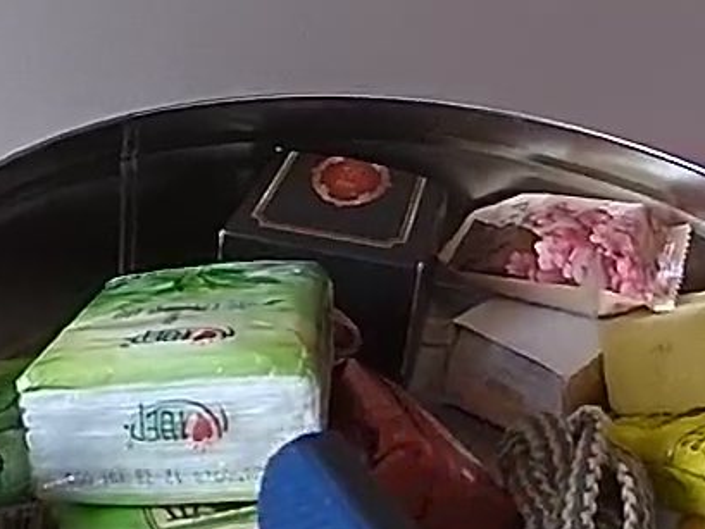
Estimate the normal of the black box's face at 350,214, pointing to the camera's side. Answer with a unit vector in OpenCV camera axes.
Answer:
(0.08, -0.87, -0.49)
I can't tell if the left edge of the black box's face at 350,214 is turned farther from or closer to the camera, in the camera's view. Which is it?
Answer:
closer
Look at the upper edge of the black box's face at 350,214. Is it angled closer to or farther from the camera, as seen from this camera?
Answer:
farther
